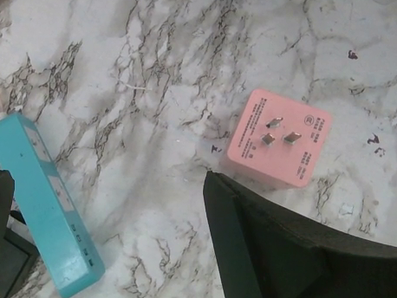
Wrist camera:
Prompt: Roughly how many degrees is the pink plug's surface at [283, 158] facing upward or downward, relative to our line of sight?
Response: 8 degrees up

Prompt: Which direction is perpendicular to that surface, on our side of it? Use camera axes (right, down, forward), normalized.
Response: (0.03, -0.16, -0.99)

